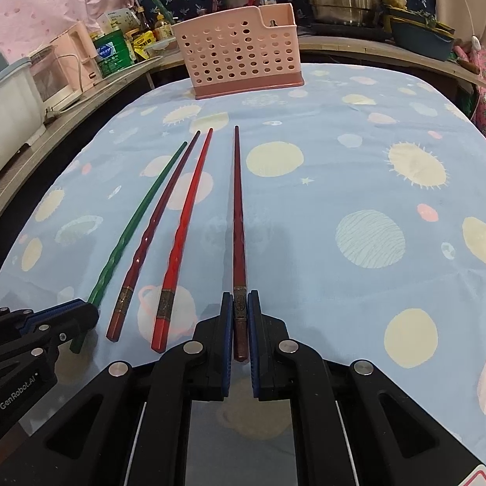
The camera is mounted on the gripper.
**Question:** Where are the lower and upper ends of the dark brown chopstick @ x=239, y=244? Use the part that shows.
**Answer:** x=242, y=361 and x=236, y=126

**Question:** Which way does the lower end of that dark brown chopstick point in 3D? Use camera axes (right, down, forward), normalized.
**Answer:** (0.03, 0.77, -0.63)

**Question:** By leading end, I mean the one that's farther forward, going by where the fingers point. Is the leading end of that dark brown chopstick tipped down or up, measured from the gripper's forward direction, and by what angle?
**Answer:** 35 degrees up

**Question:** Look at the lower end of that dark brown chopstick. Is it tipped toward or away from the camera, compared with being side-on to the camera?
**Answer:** toward

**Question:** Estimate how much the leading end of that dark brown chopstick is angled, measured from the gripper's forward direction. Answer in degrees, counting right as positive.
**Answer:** -2

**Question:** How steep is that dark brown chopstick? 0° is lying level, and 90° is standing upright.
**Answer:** 4 degrees

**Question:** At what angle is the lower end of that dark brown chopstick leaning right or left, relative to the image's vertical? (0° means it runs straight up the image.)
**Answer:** 1 degree right

